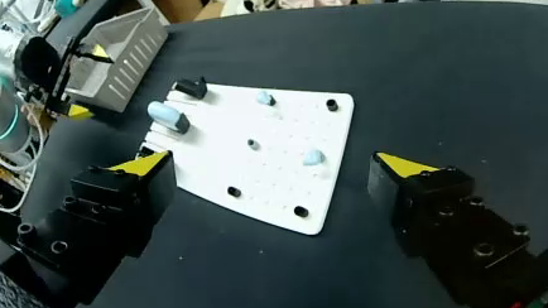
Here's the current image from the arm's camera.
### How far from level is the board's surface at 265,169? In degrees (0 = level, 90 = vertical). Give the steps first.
Normal (right, down, forward): [-0.39, -0.36, -0.85]
Up: [-0.39, -0.34, -0.86]
Result: 1 deg

